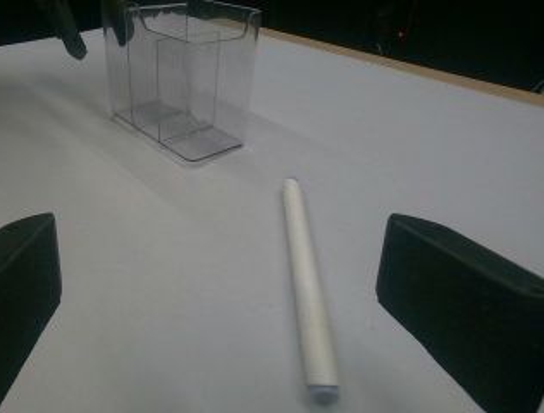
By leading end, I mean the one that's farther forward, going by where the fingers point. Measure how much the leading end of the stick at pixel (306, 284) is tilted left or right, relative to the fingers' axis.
Right by 9 degrees
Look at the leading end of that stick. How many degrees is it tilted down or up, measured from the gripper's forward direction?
Up by 19 degrees
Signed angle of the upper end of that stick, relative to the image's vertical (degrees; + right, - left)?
-9
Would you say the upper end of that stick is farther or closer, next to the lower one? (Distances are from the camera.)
Farther
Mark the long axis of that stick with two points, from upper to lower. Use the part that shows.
(289, 179) and (325, 405)
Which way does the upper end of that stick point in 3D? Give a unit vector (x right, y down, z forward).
x=-0.05, y=-0.60, z=0.80
